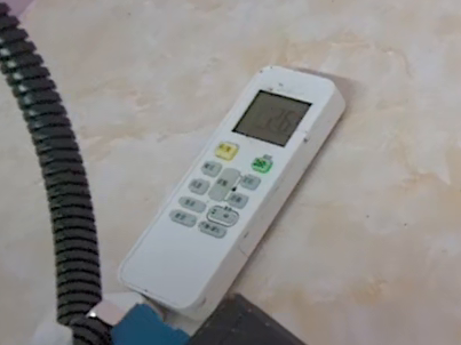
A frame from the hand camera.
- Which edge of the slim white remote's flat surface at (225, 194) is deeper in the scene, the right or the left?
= Left
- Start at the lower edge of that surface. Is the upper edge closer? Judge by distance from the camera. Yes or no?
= No
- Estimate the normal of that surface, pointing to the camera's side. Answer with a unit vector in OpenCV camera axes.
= [-0.53, -0.58, -0.62]
